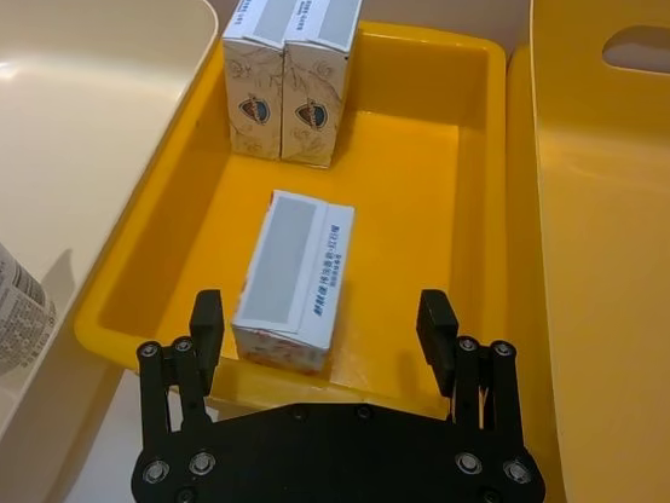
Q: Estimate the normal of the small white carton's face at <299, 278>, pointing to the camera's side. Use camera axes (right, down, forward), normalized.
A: (0.12, -0.46, -0.88)
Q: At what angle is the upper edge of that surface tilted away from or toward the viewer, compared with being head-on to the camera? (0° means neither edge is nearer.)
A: away from the viewer by 24 degrees
